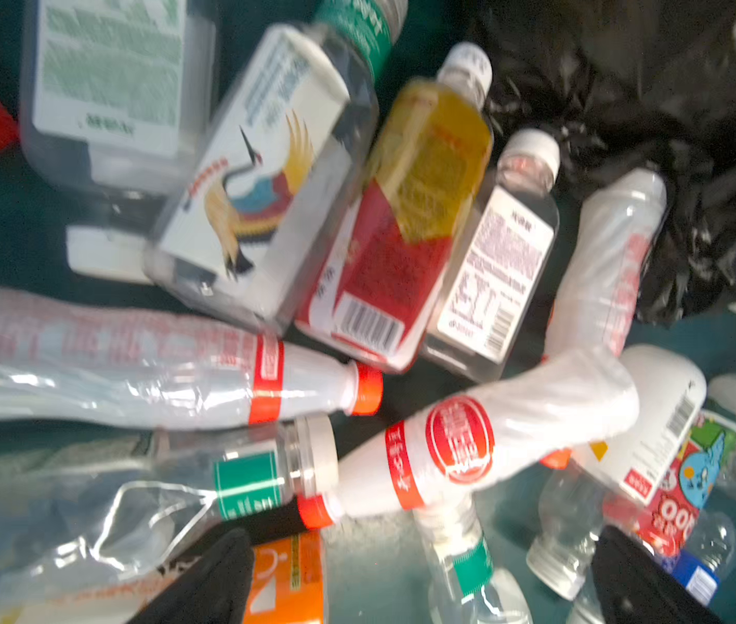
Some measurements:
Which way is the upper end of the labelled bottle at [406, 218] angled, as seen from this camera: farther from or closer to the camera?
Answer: Farther from the camera.
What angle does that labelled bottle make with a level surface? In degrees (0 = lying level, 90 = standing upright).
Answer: 2°.
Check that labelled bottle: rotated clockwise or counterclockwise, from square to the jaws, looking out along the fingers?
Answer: Clockwise.
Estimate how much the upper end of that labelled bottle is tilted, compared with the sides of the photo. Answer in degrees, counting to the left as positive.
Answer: -20
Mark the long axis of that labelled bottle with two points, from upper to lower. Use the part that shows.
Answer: [470, 42] and [355, 359]
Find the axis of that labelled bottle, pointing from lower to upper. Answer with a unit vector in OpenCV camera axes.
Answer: [0.36, -0.92, 0.13]
